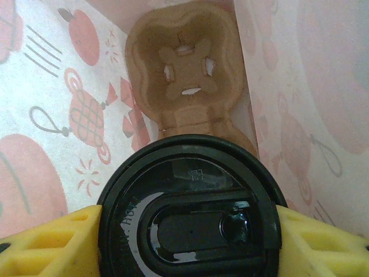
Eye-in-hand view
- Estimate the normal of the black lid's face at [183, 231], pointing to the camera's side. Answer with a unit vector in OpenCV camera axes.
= [-0.12, -0.46, -0.88]
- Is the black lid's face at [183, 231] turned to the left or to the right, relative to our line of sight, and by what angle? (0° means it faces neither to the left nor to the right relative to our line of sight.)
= Left by 7 degrees
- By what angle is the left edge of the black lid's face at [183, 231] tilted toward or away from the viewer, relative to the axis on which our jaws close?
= Away by 7 degrees
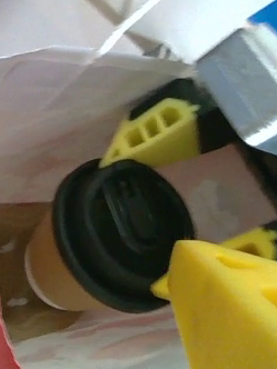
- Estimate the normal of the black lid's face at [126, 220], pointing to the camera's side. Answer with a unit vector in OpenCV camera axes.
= [0.52, -0.34, -0.78]
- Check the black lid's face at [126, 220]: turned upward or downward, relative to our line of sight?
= Up
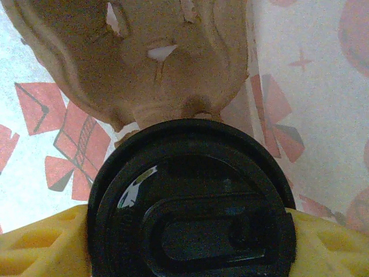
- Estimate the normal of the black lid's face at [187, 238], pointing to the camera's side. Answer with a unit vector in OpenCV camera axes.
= [-0.04, -0.09, -1.00]
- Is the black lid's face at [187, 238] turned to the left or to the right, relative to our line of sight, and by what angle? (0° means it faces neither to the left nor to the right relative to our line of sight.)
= Left by 2 degrees
